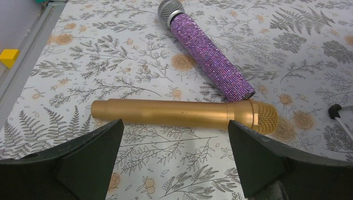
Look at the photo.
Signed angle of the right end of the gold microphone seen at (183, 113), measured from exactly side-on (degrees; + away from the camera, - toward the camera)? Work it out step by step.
Ends: right (278, 117); left (90, 109)
Axis, left to right (right, down, forward): [1.00, 0.04, -0.08]
Result: -3
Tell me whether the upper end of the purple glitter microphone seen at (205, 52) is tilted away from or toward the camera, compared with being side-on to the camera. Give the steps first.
Ends: upper (162, 1); lower (245, 100)
Axis, lower to upper (right, down, forward): [-0.50, -0.77, 0.40]
Result: Away.
